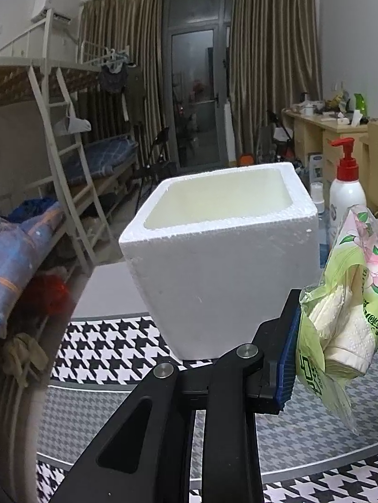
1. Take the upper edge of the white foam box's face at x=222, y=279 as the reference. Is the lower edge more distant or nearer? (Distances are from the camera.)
More distant.
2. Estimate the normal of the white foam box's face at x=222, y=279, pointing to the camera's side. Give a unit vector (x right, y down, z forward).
[-0.15, 0.54, -0.83]
